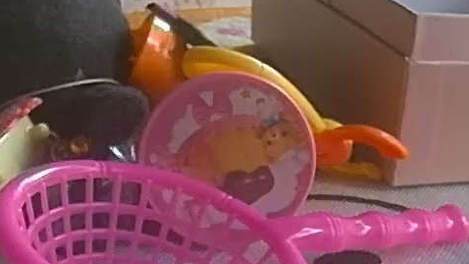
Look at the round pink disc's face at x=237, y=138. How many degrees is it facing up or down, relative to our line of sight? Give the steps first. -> Normal (right, down, forward): [0.12, 0.13, -0.98]
Result: Down by 8 deg
